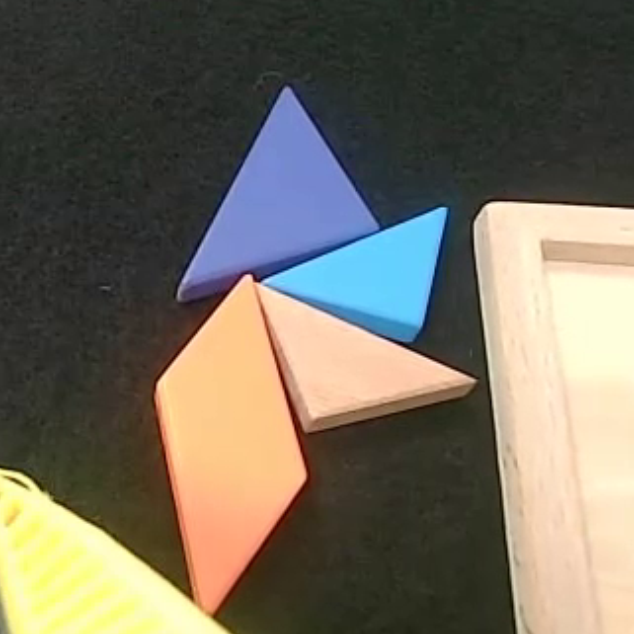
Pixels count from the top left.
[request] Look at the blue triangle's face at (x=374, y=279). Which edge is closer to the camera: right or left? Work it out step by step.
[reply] Normal (right, down, forward): (0.19, -0.52, -0.84)
Result: the left edge
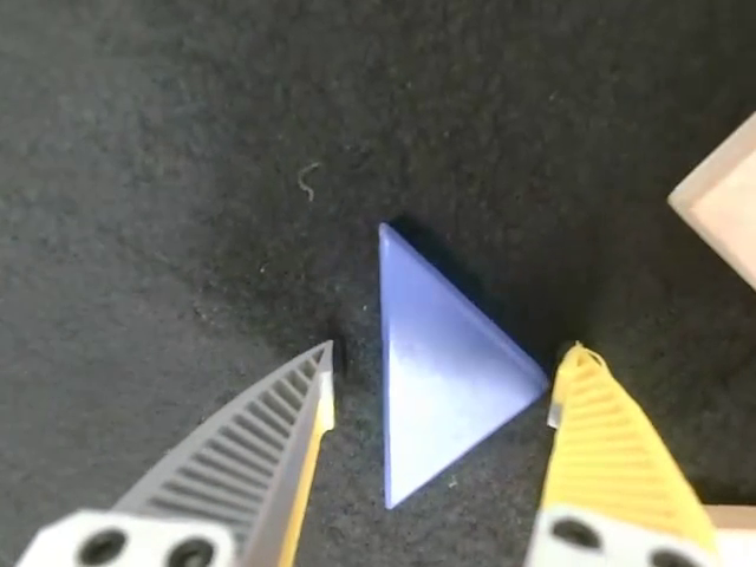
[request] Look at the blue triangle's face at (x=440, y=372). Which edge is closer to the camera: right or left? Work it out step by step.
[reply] Normal (right, down, forward): (0.10, 0.37, -0.93)
Result: the left edge
